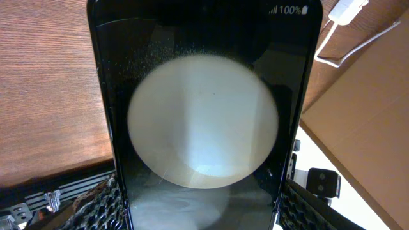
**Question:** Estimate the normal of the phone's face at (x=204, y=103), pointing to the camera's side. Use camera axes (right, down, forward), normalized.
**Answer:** (0.00, 0.39, -0.92)

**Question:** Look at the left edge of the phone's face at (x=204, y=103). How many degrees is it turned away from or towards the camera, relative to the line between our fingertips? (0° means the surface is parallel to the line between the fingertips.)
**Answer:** 0 degrees.

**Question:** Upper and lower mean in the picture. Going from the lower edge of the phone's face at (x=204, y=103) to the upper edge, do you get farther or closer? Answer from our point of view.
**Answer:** Closer.

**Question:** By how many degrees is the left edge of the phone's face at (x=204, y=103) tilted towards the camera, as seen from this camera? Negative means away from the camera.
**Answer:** 0

